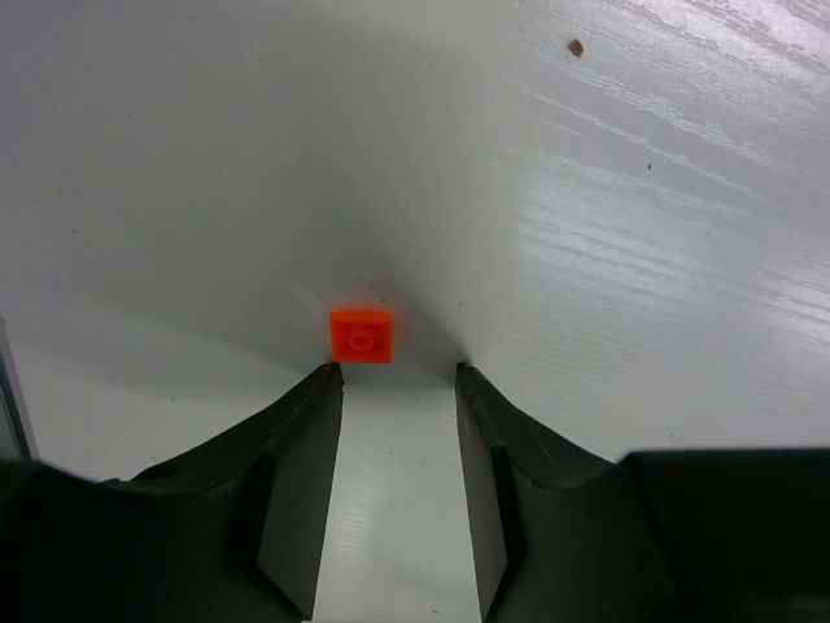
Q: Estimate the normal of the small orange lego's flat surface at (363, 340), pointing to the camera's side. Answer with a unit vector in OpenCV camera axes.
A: (-0.01, 0.58, -0.82)
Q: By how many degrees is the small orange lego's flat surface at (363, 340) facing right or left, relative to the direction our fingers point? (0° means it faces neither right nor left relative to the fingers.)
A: 1 deg left.
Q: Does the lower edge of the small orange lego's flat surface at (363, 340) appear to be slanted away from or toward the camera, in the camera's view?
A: Away from the camera.
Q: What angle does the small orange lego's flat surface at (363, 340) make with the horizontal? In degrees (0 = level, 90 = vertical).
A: 4 deg.
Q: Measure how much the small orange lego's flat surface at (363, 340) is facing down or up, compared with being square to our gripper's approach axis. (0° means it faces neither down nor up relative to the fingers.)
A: 15 deg up.
